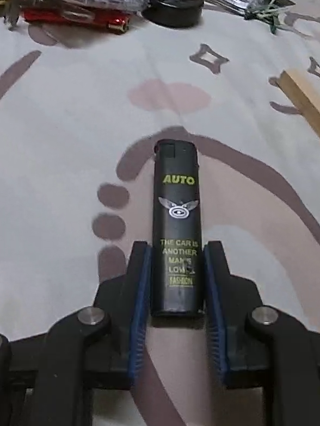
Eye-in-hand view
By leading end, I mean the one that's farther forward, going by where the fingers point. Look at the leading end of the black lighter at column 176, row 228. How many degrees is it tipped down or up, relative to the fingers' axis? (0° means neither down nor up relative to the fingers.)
39 degrees up

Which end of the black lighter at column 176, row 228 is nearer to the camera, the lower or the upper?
Lower

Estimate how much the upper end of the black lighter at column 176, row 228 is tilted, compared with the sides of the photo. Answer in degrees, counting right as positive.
-1

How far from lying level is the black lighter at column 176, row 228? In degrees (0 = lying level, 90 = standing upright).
2 degrees

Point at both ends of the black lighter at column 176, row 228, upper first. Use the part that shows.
column 175, row 139 and column 178, row 317

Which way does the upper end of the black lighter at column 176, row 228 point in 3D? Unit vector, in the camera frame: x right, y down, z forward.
x=0.01, y=-0.88, z=0.47

